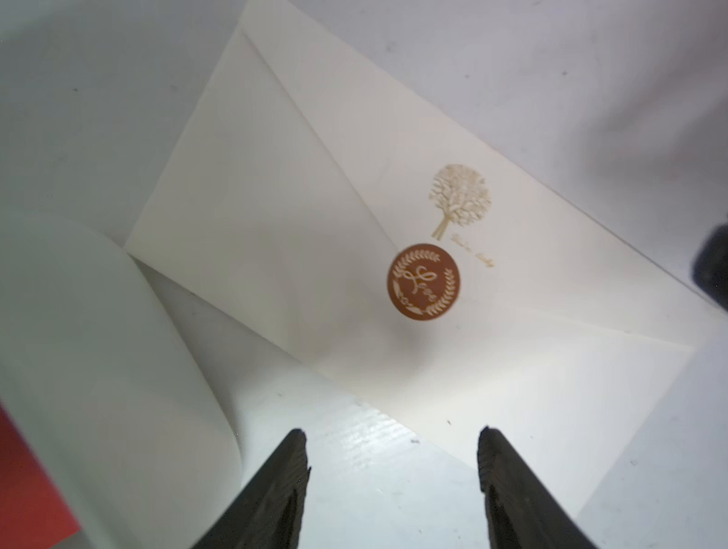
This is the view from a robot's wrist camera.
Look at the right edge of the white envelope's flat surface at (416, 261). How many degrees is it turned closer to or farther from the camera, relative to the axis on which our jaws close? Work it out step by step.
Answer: Normal (right, down, forward): x=-0.13, y=0.15, z=-0.98
Line between the fingertips: x=0.99, y=0.00, z=-0.12
Result: 1° closer
